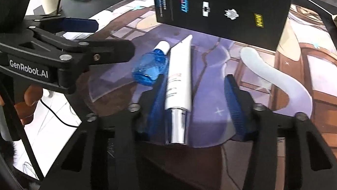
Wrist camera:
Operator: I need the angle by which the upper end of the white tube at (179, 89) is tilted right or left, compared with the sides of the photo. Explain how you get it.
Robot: Ends: upper (182, 34); lower (177, 143)
Result: 2° right
